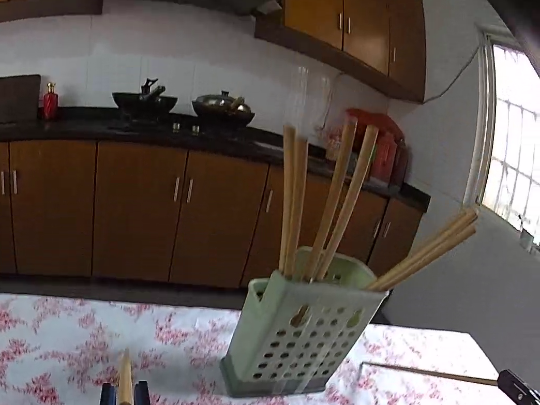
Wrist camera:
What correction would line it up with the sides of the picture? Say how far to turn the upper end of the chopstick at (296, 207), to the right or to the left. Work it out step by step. Ends: upper (300, 136); lower (287, 278)
Result: turn it left by 5 deg
